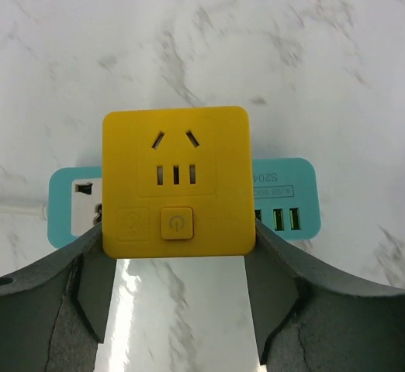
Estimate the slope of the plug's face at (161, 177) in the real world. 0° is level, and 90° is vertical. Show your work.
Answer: Normal (right, down, forward): x=0.02, y=-0.07, z=-1.00
Up: x=0.07, y=-0.05, z=-1.00
Result: 3°
